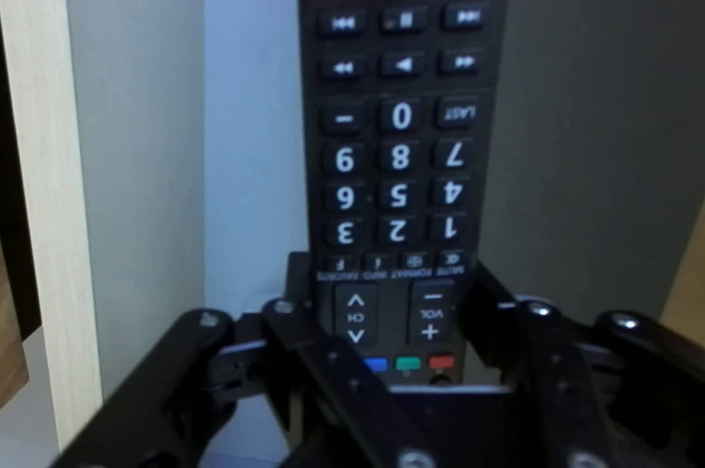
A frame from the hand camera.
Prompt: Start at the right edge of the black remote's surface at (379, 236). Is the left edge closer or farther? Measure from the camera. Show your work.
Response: Normal (right, down, forward): [0.13, 0.35, -0.93]
Result: Closer.

